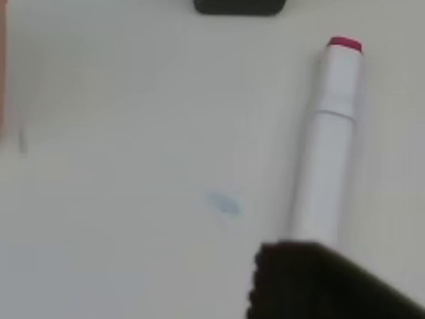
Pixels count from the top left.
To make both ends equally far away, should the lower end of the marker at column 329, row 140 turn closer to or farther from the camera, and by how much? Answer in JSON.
{"turn": "farther", "degrees": 32}

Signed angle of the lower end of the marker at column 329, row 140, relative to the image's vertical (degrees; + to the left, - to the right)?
9

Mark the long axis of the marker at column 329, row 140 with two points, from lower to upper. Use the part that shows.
column 313, row 244 and column 345, row 37

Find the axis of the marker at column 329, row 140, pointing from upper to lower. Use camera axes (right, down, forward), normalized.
x=-0.20, y=0.84, z=-0.50

